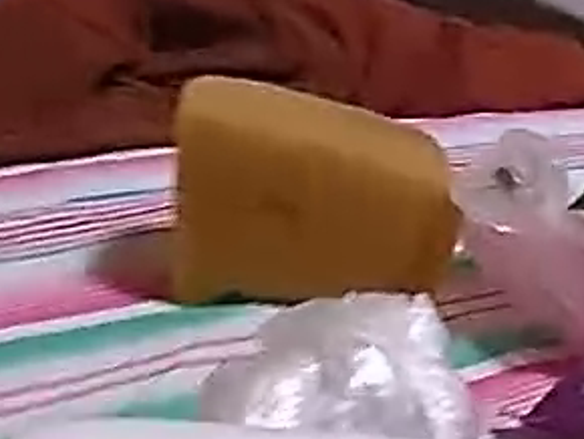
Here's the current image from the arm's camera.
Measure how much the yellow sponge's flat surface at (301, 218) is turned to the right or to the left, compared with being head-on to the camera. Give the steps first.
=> Normal (right, down, forward): (-0.01, 0.26, -0.96)
Result: 0°
